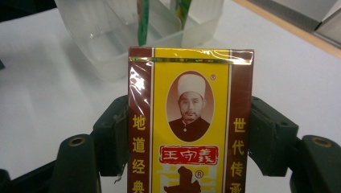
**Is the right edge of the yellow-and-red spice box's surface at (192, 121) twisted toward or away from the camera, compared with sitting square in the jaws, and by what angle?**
2° toward

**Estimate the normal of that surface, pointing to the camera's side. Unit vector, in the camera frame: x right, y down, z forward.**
[-0.02, 0.07, -1.00]

